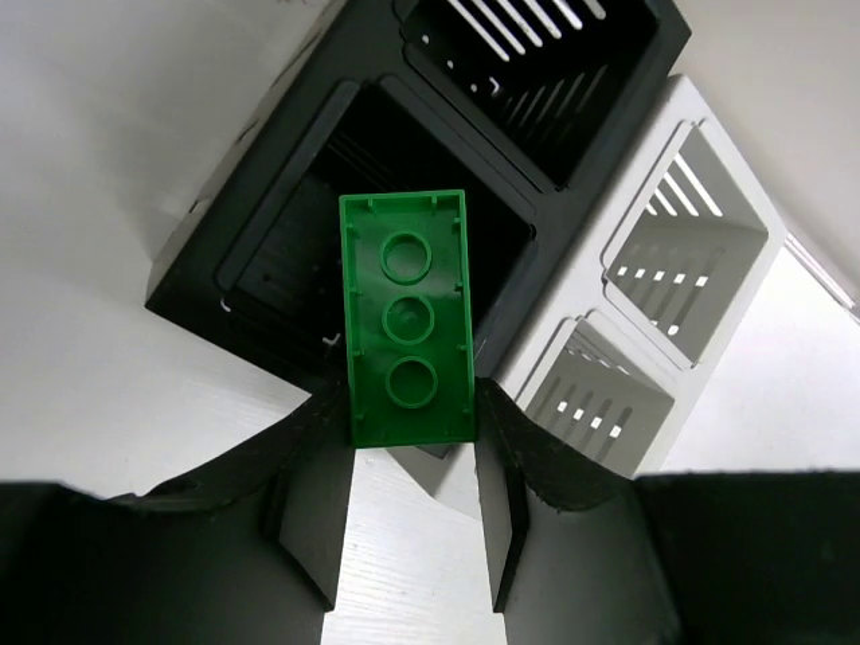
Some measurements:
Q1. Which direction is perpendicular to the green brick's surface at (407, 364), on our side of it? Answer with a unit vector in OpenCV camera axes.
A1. [-0.03, -0.09, -1.00]

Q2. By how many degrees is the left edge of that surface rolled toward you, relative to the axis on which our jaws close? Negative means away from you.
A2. -1

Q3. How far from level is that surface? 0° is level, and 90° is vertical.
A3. 32°

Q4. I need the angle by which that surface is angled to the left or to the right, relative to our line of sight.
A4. 4° left

